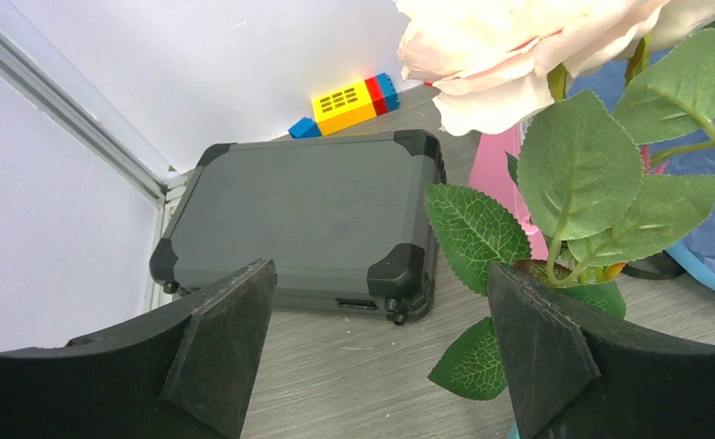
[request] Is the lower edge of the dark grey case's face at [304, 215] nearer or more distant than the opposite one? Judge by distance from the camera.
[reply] nearer
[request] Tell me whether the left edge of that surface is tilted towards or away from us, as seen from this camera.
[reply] away from us
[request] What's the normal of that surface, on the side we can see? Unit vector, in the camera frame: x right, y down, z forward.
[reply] [-0.32, -0.53, -0.79]
